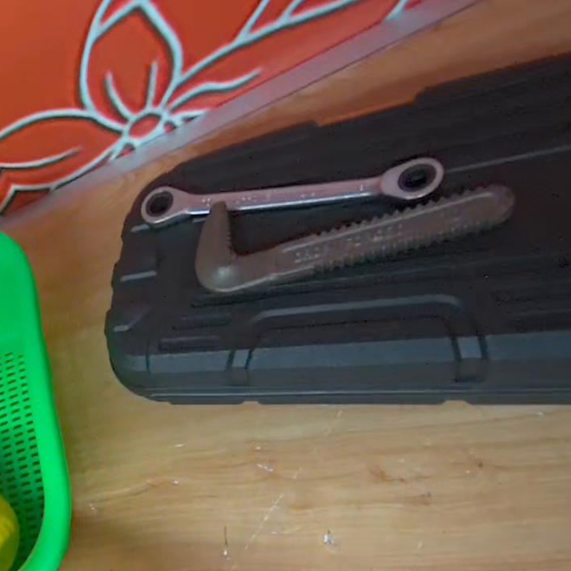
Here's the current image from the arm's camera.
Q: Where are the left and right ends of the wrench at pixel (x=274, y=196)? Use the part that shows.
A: (x=141, y=210) and (x=442, y=179)
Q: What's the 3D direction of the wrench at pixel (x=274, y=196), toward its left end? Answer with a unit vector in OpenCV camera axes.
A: [-0.98, -0.08, 0.16]
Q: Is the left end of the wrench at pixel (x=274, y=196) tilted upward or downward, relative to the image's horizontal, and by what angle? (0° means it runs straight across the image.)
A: downward by 6°
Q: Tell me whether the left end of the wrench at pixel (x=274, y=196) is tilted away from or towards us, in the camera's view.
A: away from us
